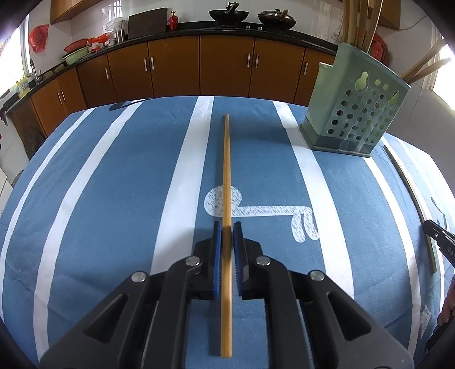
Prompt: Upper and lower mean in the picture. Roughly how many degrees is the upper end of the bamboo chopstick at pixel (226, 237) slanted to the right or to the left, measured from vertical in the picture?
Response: 0°

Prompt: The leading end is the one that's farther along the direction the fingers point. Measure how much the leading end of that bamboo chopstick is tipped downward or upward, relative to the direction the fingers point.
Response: upward by 34°

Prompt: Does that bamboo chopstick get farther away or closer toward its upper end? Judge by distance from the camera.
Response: farther away

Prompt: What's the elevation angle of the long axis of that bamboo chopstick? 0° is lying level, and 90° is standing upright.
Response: 2°

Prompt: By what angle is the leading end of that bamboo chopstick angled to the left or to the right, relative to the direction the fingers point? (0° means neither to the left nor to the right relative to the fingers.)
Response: 0°

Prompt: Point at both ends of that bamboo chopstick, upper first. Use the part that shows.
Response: (227, 114) and (226, 357)

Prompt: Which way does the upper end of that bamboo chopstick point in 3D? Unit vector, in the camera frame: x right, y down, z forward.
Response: (0.00, -0.76, 0.65)

